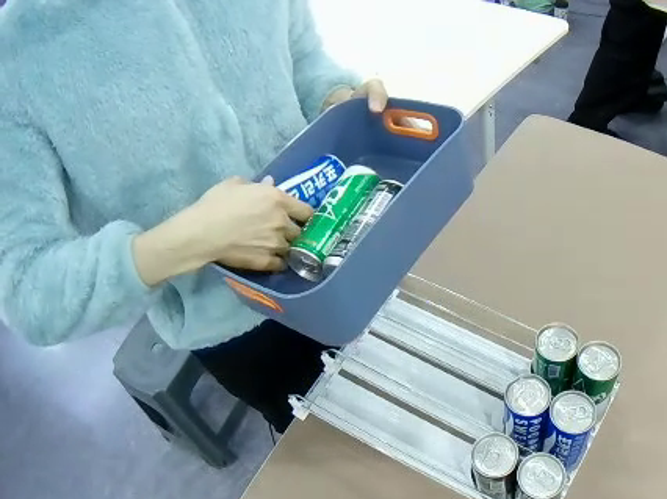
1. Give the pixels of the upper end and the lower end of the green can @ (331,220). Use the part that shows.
(367,167) and (298,274)
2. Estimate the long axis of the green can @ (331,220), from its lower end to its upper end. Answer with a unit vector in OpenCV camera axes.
[0.47, -0.78, 0.42]
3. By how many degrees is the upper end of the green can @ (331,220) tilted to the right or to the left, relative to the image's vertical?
33° right
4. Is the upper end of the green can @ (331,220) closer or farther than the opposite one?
farther
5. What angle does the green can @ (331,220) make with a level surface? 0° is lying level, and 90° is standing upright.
5°
